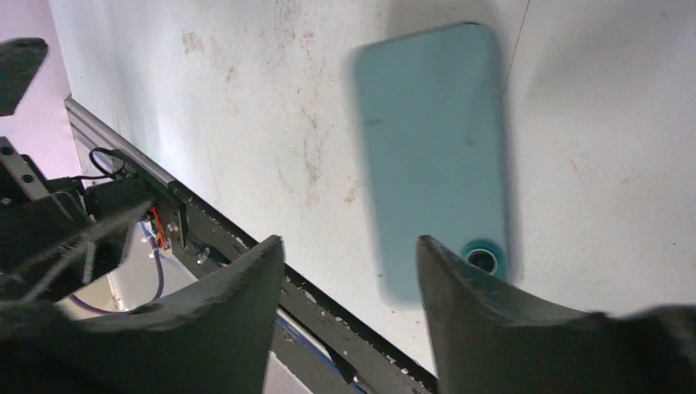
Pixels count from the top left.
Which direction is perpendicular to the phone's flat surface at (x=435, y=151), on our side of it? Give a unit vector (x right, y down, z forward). (-0.65, 0.32, -0.69)
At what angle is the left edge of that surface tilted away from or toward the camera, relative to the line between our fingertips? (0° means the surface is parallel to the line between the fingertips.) 39° away
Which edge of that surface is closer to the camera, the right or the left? Right
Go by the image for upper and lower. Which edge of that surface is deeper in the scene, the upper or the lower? Lower
